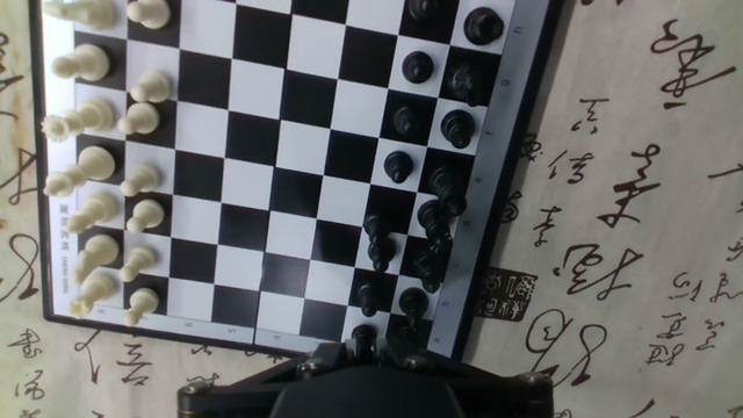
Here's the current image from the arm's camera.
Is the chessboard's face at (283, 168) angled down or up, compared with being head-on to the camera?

Down

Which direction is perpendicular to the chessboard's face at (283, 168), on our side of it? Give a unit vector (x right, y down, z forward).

x=-0.03, y=0.36, z=-0.93

